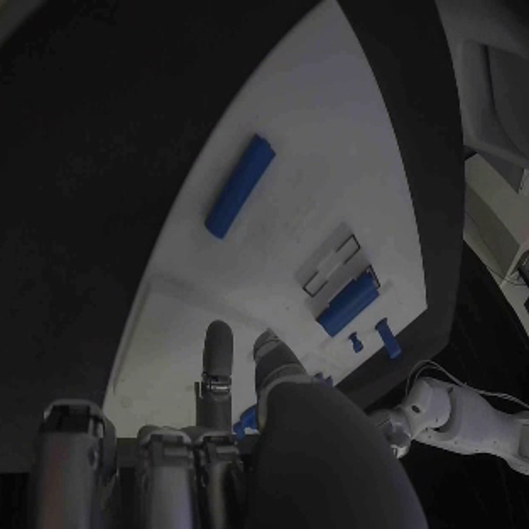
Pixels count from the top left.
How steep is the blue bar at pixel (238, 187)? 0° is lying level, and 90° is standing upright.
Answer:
0 degrees.
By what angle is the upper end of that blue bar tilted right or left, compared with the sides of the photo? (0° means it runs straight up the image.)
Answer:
32 degrees right.
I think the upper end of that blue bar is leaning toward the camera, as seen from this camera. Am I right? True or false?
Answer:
True.
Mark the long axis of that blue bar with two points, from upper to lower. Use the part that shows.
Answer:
(267, 142) and (211, 232)
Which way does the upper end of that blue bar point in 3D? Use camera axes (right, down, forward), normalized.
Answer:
x=0.63, y=-0.72, z=-0.27
